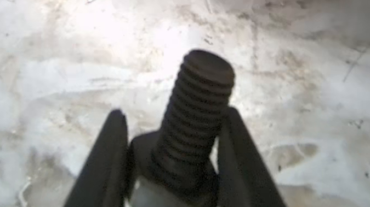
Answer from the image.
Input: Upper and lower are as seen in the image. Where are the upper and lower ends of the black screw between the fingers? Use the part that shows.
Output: <217, 55> and <168, 186>
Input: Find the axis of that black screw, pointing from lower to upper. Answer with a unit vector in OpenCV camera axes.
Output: x=0.38, y=-0.86, z=-0.35
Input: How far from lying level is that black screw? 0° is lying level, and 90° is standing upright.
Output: 15 degrees.
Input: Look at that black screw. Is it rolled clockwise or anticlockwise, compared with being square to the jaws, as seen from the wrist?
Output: Clockwise.
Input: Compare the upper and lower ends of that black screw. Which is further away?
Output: Lower.
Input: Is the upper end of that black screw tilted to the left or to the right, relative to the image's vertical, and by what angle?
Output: Right by 20 degrees.
